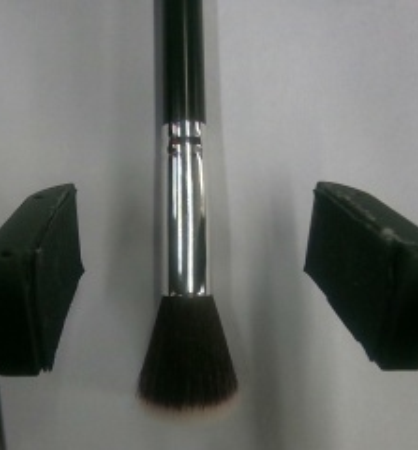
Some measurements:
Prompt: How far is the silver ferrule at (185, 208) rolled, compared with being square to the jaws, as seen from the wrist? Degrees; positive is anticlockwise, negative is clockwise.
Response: 0

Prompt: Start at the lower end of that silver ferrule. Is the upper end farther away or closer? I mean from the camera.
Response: Farther away

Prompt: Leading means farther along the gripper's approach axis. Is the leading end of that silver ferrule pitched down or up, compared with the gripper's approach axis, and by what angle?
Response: Up by 64 deg

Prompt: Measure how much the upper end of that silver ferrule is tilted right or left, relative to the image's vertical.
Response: 0 deg

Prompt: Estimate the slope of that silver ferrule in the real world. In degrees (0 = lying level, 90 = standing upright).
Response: 5 deg

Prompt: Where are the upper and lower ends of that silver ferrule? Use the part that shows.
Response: (184, 120) and (185, 295)

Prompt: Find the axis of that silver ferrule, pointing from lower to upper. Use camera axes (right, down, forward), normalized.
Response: [-0.01, -0.99, 0.15]

